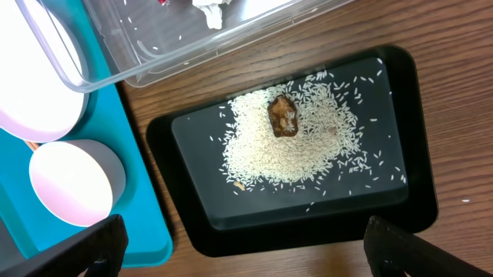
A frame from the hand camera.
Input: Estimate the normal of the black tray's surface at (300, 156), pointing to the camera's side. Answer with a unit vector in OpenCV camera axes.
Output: [-0.20, 0.30, -0.93]
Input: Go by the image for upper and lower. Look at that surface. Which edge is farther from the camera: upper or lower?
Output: Lower
